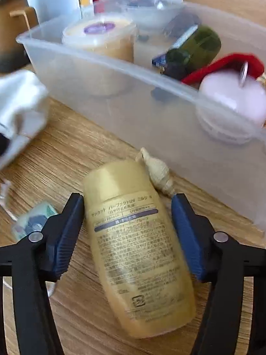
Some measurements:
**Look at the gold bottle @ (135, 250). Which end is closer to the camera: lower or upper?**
lower

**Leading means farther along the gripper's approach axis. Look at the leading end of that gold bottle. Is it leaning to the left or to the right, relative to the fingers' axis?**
left

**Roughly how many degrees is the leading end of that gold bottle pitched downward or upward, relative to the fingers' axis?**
up by 38°

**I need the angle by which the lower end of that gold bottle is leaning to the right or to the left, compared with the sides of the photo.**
right by 18°

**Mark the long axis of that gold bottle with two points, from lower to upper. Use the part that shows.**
(164, 333) and (108, 163)

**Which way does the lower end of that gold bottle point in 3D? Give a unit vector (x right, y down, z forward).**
x=0.30, y=0.84, z=-0.46

